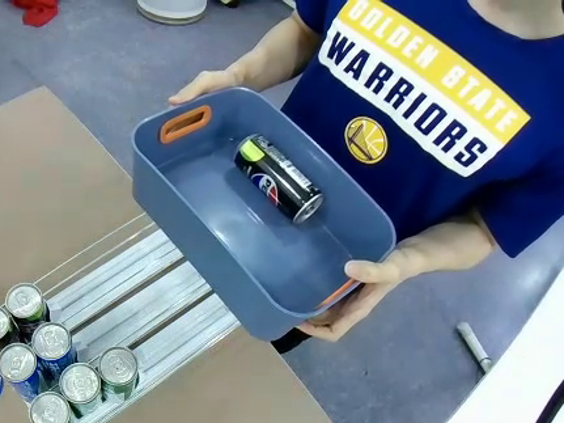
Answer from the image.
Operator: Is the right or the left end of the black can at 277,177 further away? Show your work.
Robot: Ends: left 240,142; right 312,213
Axis, right to left (right, down, forward): x=-0.67, y=-0.69, z=0.26
Result: left
